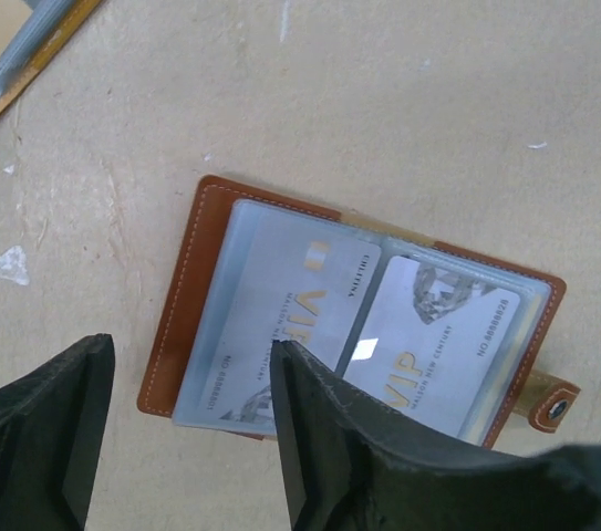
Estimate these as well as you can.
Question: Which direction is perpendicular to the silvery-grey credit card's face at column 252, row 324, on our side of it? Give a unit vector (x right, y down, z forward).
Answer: x=0.25, y=0.27, z=-0.93

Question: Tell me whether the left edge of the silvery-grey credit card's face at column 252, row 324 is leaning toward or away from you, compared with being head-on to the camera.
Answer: Toward

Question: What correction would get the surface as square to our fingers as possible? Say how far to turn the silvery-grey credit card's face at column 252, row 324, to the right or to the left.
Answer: Turn it left by 6 degrees

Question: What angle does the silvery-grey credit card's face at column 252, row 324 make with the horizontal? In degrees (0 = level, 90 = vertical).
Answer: 9 degrees

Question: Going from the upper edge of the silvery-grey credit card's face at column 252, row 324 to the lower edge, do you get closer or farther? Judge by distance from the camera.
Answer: Farther

